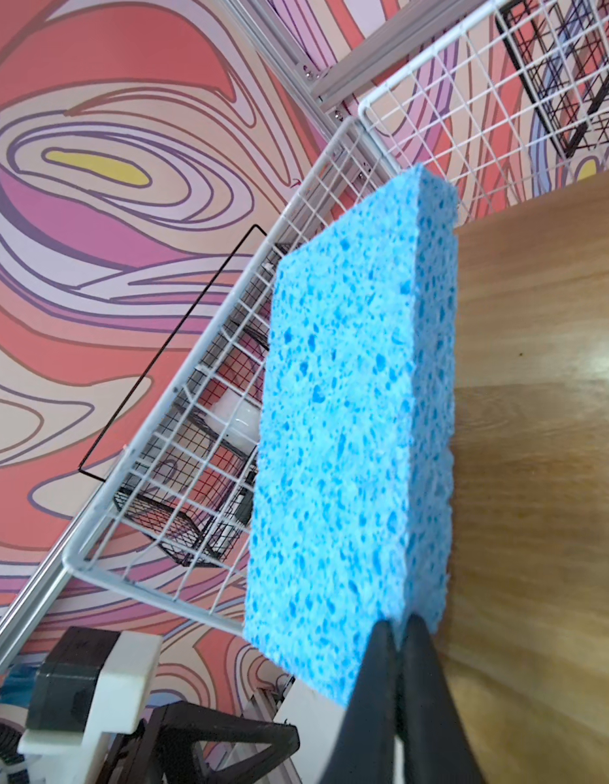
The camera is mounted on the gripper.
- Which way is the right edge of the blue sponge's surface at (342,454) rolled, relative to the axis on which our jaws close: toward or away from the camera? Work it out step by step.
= Normal (right, down, forward): [-0.82, -0.14, -0.56]
Line between the fingertips: [0.98, 0.00, -0.19]
Result: toward
